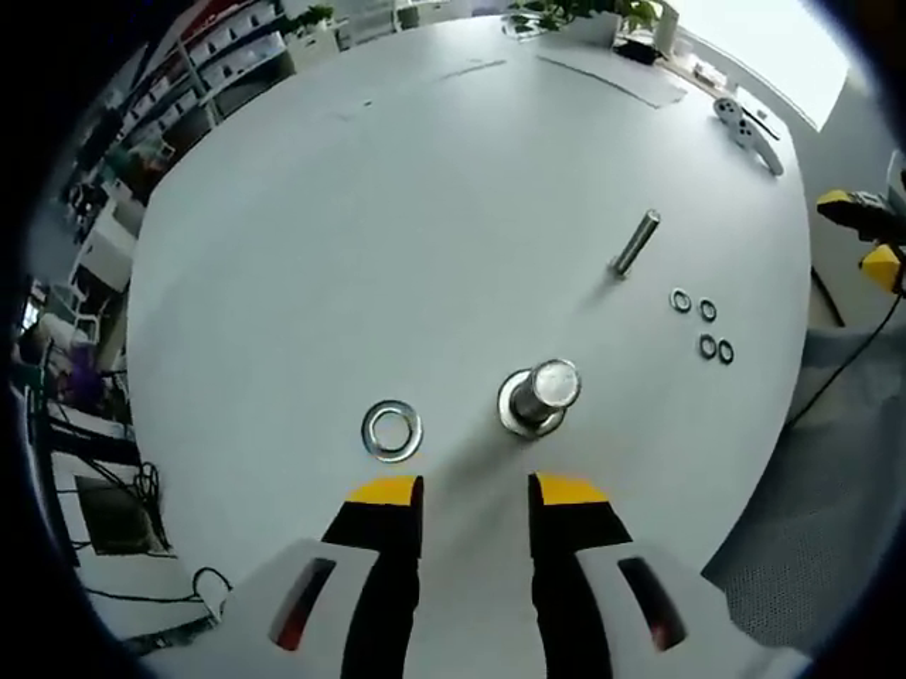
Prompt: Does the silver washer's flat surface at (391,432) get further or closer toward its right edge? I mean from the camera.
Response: closer

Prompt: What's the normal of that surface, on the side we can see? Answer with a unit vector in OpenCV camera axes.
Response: x=-0.10, y=-0.34, z=-0.94

